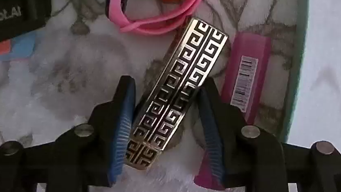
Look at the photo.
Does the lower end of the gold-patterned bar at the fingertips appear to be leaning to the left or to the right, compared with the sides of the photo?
Left

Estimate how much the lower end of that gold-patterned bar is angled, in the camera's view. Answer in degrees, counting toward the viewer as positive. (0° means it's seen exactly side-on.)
-9

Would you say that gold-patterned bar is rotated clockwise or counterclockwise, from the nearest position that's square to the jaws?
CW

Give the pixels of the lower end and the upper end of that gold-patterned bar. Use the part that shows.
(132, 166) and (209, 23)

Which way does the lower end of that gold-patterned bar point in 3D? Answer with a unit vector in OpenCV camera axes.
[-0.46, 0.87, 0.15]

